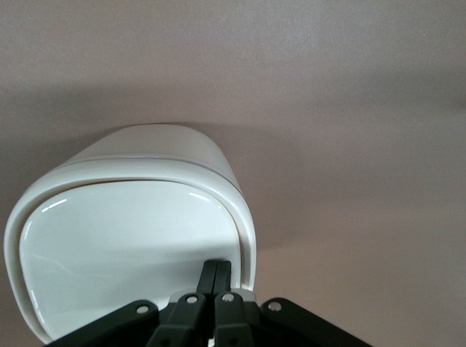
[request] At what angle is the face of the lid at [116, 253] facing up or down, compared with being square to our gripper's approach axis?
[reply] down by 13 degrees
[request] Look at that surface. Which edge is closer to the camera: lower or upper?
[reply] upper
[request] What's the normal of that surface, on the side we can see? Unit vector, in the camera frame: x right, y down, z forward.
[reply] (0.08, 0.34, -0.94)
